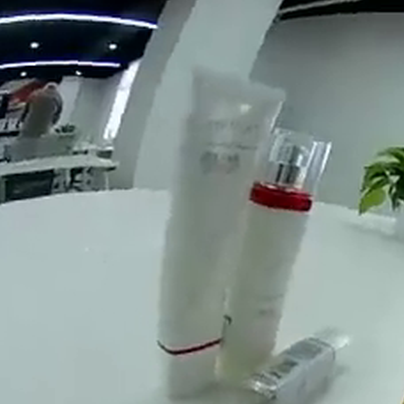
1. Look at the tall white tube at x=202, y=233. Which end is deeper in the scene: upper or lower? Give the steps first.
Ends: upper x=244, y=75; lower x=187, y=398
Axis, lower to upper (right, down, forward): [0.15, -0.98, -0.12]
Result: lower
